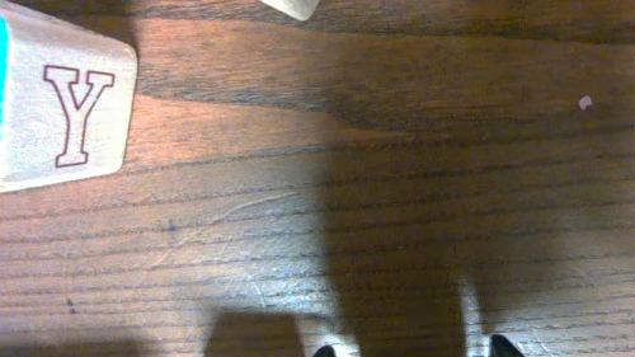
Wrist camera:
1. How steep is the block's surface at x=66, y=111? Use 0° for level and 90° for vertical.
90°.
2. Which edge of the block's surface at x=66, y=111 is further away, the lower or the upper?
The lower edge.
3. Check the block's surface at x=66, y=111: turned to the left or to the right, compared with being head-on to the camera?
To the right.
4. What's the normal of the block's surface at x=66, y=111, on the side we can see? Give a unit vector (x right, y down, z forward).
(0.94, 0.29, -0.19)
